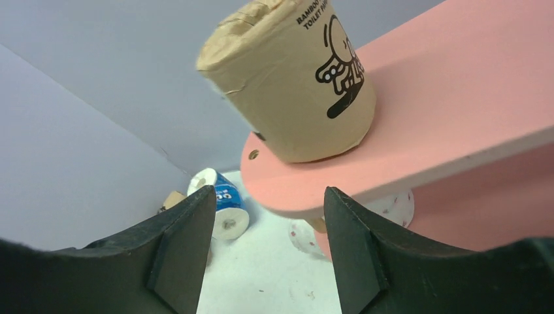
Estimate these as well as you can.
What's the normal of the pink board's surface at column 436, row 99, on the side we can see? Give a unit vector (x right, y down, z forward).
(-0.55, -0.57, -0.61)
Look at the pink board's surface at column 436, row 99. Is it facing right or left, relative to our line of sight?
left
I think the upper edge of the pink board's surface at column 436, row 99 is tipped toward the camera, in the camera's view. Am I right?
no
